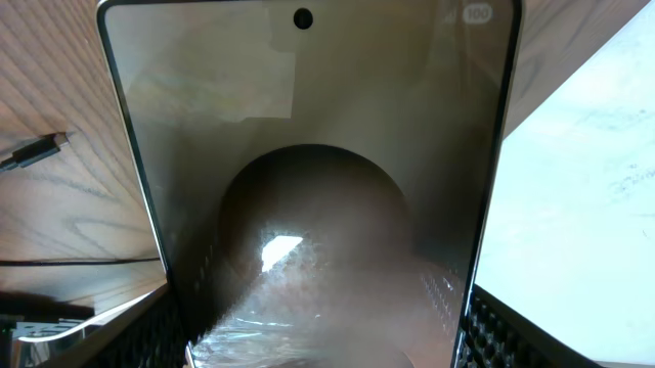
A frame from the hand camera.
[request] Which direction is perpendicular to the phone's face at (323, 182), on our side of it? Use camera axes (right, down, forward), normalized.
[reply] (-0.03, 0.36, -0.93)
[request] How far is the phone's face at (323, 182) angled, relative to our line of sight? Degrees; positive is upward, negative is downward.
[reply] -21
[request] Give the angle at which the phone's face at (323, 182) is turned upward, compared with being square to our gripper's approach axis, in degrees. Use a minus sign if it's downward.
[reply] 5
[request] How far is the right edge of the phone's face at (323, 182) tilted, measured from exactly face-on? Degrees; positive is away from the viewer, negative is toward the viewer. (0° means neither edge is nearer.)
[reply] -2
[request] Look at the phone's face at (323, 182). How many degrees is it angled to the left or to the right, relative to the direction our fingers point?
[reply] 1° to the left
